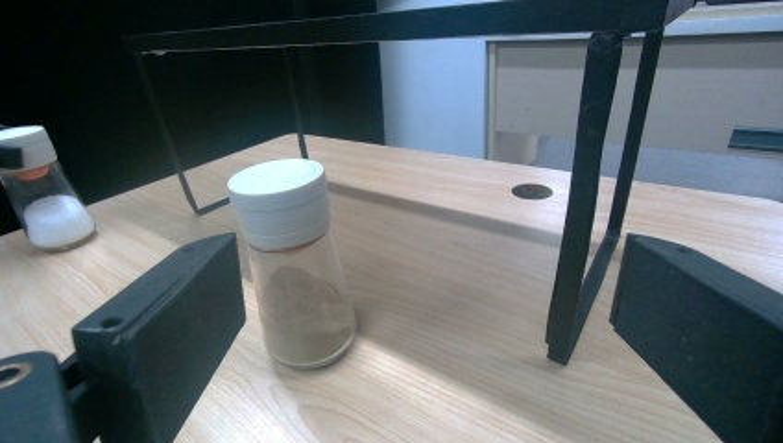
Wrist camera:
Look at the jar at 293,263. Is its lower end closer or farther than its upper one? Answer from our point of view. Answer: farther
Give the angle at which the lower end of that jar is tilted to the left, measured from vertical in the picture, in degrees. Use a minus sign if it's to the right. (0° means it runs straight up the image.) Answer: -12
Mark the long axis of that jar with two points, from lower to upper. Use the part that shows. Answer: 315,367 and 272,161
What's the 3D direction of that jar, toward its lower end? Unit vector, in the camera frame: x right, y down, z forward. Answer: [0.07, 0.90, 0.42]
